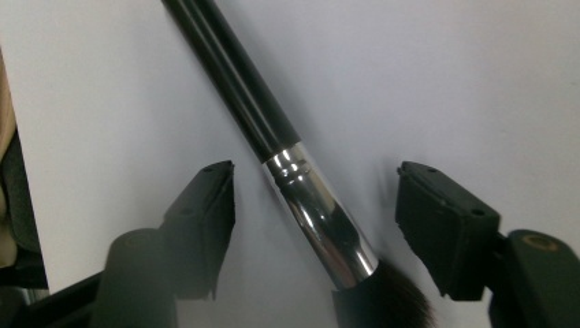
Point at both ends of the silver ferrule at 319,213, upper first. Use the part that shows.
280,152 and 361,281

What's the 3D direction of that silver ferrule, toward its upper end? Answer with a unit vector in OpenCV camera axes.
x=-0.53, y=-0.85, z=0.04

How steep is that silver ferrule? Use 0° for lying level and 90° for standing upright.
4 deg

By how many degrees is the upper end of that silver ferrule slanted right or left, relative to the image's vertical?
32 deg left

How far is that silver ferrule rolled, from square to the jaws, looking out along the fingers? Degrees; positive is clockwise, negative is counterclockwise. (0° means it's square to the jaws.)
-34

